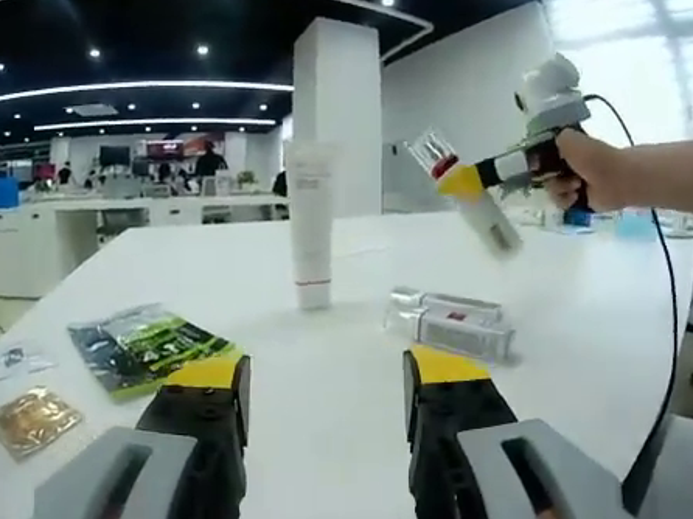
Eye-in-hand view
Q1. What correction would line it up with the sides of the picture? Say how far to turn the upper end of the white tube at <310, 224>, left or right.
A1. Turn it right by 2 degrees.

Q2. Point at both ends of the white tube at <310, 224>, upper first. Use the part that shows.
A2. <308, 140> and <313, 308>

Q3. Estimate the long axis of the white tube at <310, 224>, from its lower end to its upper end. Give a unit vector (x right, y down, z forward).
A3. (-0.02, -0.97, -0.23)

